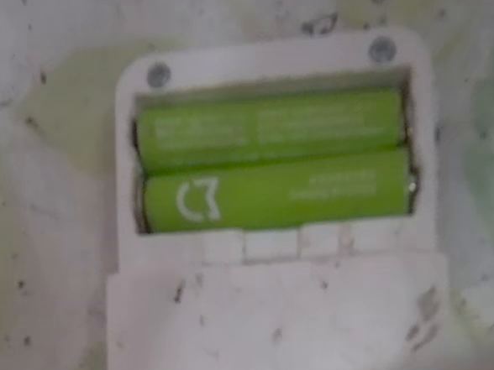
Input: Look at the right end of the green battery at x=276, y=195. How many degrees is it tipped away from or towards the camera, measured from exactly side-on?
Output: Towards by 7 degrees.
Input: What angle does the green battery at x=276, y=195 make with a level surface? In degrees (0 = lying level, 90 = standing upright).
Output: 4 degrees.
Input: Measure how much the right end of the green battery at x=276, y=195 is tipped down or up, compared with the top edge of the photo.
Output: Up by 6 degrees.
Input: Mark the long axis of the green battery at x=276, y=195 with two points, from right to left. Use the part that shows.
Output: x=410, y=181 and x=142, y=209
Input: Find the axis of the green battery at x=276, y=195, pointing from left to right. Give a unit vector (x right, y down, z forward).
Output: x=0.98, y=-0.11, z=-0.16
